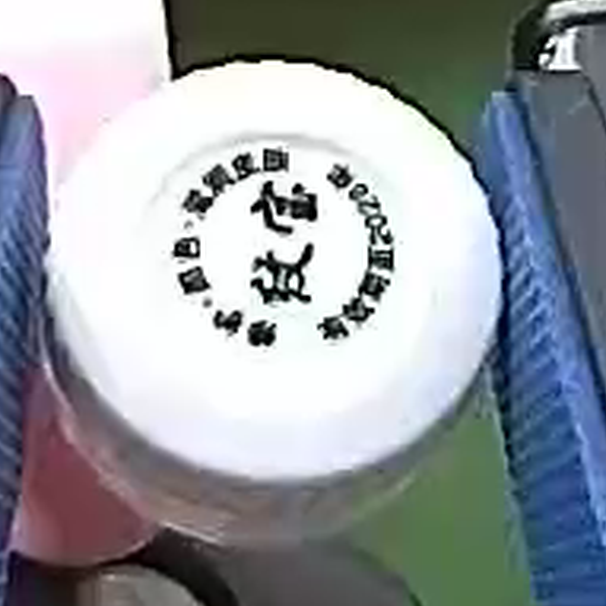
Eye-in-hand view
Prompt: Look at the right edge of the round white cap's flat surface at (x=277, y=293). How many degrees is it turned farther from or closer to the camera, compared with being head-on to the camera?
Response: 1° farther

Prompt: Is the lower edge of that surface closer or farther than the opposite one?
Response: closer

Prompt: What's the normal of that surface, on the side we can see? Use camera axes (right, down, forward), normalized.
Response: (0.03, -0.34, -0.94)

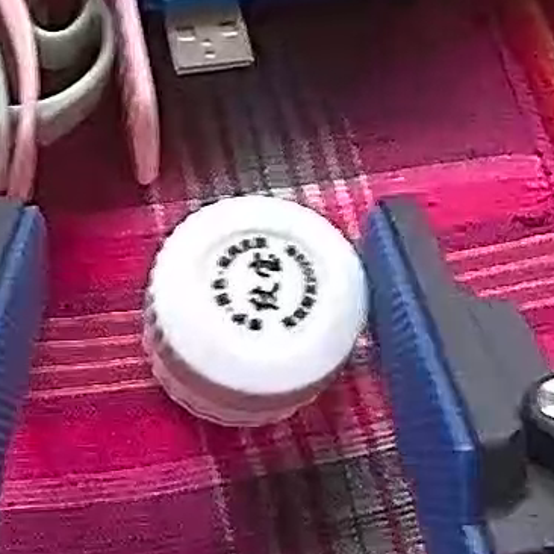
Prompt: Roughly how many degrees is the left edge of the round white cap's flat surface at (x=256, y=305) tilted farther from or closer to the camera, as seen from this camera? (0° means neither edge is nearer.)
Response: 10° closer

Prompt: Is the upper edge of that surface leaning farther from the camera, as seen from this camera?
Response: yes

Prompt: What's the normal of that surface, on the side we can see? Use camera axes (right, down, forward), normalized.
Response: (0.18, -0.35, -0.92)

